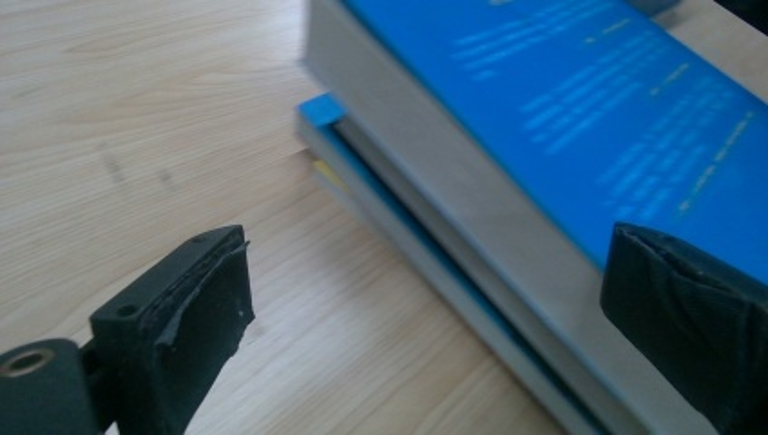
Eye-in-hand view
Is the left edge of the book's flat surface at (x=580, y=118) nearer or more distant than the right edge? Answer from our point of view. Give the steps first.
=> Normal (right, down, forward): [0.22, -0.47, -0.86]
Result: Nearer.
